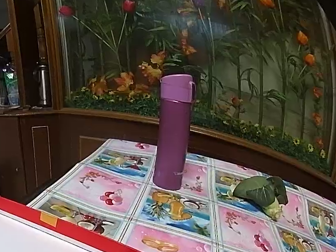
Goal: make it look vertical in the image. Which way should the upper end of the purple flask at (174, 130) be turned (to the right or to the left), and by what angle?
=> turn it 7 deg left
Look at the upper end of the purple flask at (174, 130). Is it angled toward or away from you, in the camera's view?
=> toward
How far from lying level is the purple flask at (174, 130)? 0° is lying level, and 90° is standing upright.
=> 89 deg
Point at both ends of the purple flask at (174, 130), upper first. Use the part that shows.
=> (178, 71) and (165, 189)
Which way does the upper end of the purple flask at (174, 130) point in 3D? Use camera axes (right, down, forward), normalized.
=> x=0.16, y=-0.97, z=-0.17
